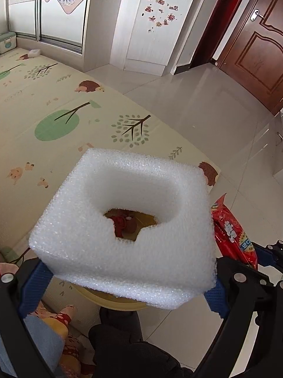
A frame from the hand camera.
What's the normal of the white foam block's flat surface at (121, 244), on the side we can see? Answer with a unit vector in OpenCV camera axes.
[0.09, -0.72, -0.69]
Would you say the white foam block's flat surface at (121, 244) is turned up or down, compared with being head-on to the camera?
Up.
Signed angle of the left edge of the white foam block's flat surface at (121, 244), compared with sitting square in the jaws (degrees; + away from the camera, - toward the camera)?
0
